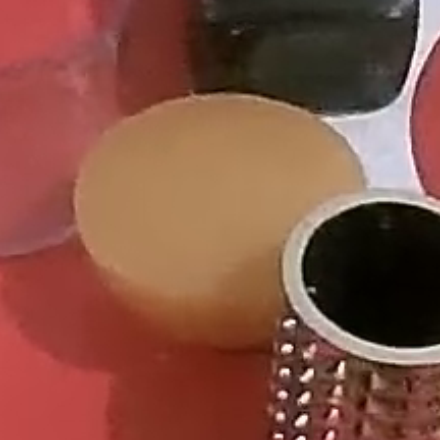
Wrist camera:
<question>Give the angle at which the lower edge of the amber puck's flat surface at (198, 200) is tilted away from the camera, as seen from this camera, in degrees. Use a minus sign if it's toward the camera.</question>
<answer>-40</answer>
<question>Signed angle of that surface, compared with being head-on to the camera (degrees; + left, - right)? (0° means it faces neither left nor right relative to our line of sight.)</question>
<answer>3</answer>
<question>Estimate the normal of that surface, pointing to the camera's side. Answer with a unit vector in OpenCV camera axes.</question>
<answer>[-0.02, -0.63, -0.77]</answer>
